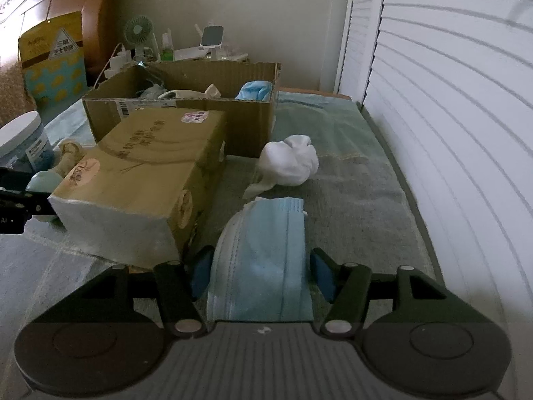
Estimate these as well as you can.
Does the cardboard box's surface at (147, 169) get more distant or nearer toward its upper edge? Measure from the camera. more distant
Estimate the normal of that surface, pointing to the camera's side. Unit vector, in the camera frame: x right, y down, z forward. (0.08, -0.71, -0.70)
